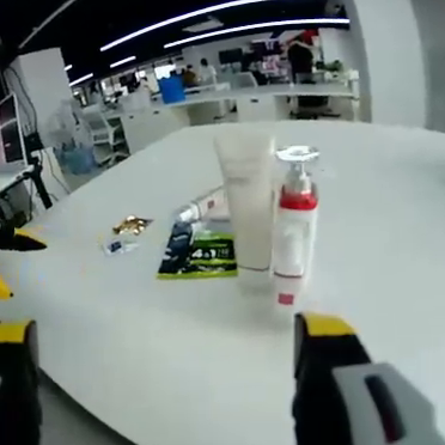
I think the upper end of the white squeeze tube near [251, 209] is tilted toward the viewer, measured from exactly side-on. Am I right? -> yes
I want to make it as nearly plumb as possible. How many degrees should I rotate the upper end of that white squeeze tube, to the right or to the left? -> turn it 2° left
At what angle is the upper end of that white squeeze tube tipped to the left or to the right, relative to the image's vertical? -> 3° left
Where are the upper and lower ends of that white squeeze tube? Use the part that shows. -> [244, 129] and [252, 289]
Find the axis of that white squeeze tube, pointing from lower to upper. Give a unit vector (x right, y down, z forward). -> x=-0.09, y=-0.86, z=-0.50
